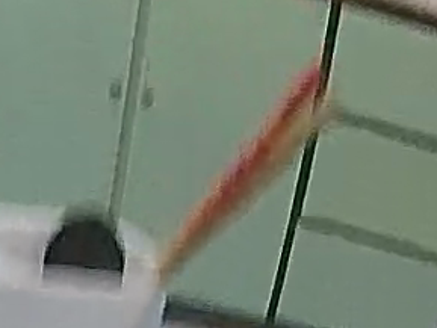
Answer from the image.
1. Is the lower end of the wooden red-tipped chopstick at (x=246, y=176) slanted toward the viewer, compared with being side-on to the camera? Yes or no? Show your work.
Ends: lower (x=157, y=277); upper (x=334, y=77)
Axis, upper to lower (right, down, forward): x=-0.64, y=0.74, z=0.21
Result: no
